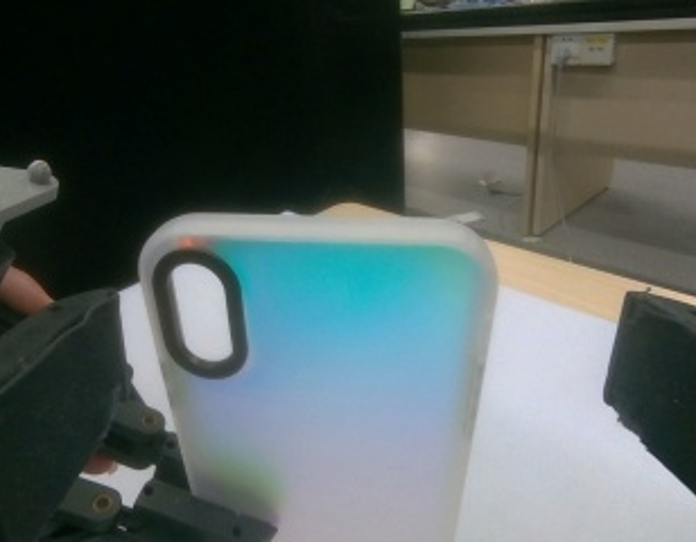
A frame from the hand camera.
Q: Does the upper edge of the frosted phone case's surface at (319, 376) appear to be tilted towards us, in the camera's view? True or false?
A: true
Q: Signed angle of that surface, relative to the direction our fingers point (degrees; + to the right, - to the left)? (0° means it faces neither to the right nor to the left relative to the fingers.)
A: -5
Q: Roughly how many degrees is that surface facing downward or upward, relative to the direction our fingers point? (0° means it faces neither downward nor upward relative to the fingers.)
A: 11° down
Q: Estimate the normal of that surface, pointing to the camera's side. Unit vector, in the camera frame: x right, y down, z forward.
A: (-0.03, 0.48, -0.88)
